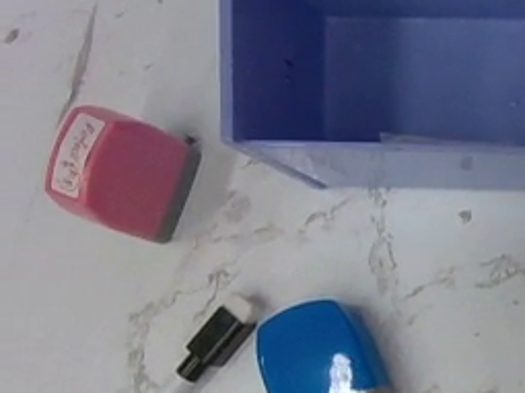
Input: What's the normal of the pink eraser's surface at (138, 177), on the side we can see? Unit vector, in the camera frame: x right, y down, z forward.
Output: [0.79, 0.28, -0.55]
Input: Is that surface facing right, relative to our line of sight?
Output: yep
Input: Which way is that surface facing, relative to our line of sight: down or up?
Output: down
